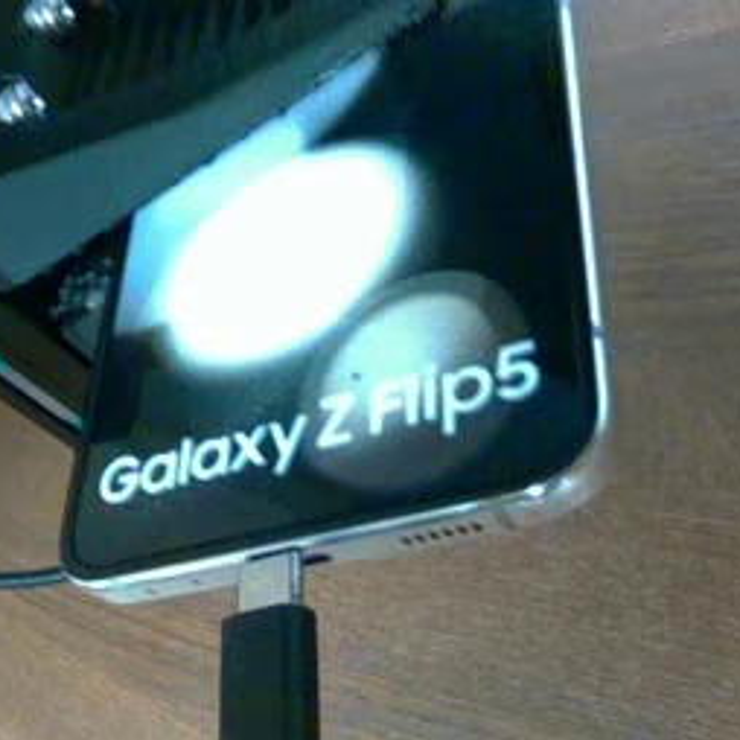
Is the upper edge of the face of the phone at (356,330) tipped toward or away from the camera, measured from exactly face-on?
Away
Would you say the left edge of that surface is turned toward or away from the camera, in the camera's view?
Away
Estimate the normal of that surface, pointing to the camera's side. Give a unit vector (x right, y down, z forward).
x=-0.43, y=-0.50, z=-0.75
